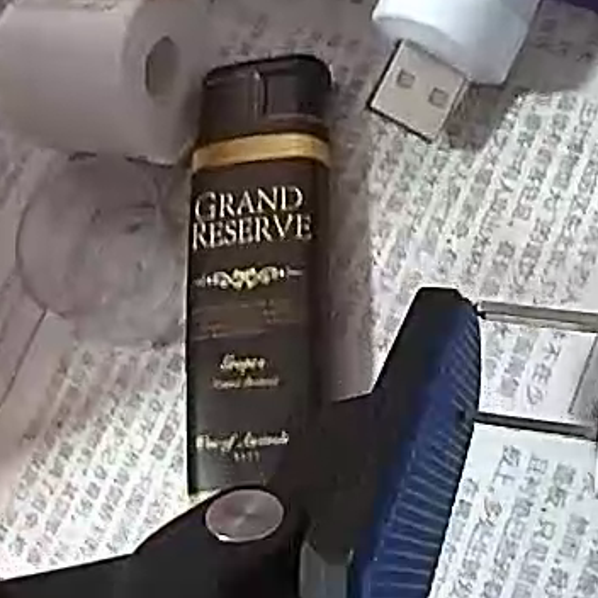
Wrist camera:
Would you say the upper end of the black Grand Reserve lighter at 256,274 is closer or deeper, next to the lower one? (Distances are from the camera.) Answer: deeper
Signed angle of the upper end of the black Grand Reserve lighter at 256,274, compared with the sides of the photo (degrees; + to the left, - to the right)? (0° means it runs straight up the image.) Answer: -1
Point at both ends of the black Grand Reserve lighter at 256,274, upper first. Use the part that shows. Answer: 267,49 and 258,498
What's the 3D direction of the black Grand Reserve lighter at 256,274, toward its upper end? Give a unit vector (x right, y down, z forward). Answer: (0.01, -0.94, 0.35)
